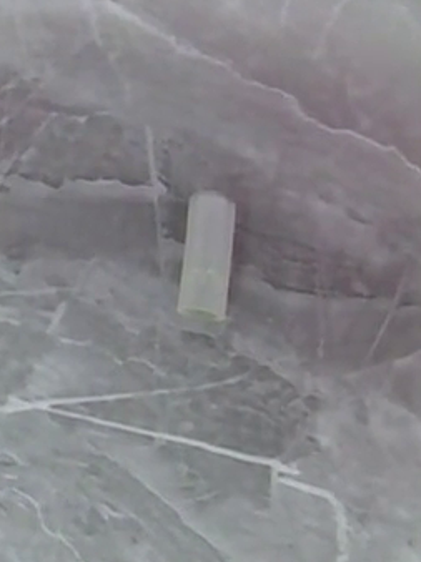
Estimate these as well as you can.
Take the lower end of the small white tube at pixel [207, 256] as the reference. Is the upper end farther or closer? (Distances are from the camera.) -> Farther
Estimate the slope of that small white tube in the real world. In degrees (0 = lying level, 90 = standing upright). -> 3 degrees
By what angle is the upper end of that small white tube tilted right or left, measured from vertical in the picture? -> 6 degrees right
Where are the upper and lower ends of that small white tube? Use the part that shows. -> [213, 192] and [200, 320]
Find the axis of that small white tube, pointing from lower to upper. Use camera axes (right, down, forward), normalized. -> x=0.14, y=-0.97, z=0.19
